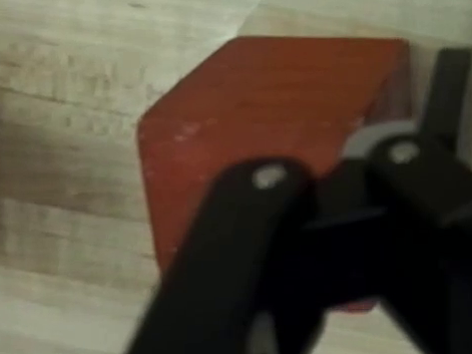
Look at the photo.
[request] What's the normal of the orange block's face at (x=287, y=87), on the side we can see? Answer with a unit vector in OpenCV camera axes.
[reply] x=-0.12, y=-0.87, z=-0.49
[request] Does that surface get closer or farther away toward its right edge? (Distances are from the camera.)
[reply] Closer
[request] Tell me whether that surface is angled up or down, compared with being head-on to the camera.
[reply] Up
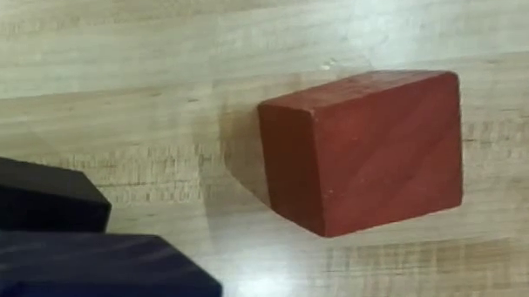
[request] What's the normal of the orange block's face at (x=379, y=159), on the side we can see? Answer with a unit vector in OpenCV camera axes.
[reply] x=0.34, y=0.13, z=-0.93
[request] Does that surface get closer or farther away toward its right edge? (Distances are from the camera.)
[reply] Farther away
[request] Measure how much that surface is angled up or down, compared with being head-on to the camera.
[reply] 10 deg down
